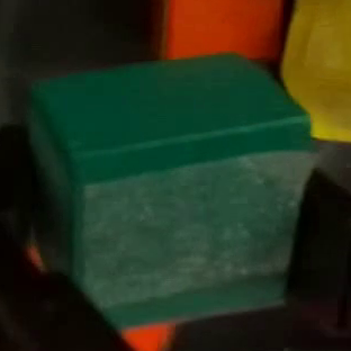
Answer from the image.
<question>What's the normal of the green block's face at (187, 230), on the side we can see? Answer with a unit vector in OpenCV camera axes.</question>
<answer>x=0.32, y=0.44, z=-0.84</answer>
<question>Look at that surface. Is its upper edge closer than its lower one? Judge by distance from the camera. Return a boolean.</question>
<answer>True</answer>
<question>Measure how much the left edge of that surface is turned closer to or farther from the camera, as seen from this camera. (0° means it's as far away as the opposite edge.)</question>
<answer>22 deg closer.</answer>
